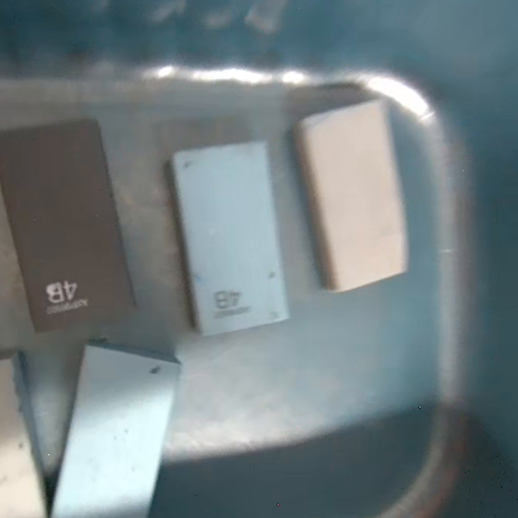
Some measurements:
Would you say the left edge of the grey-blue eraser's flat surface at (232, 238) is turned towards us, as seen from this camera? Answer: Yes.
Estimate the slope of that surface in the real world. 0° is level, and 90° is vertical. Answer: 1 degree.
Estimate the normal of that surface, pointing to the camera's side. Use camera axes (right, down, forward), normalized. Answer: (0.27, 0.02, -0.96)
